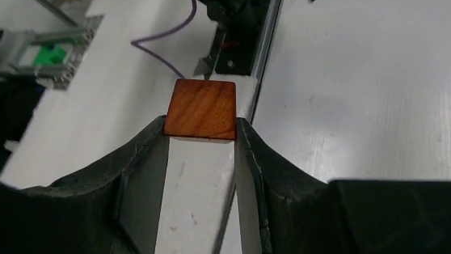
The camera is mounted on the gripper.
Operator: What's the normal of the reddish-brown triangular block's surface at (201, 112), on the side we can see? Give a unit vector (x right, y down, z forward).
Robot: [0.03, -0.74, -0.67]
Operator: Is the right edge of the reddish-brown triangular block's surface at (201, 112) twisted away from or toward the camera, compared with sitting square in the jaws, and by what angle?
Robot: 1 degree away from the camera.
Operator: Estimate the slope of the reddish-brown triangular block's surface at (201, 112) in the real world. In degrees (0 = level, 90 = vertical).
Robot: 36 degrees.
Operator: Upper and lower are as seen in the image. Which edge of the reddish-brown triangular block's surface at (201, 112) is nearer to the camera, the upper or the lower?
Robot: The lower edge.
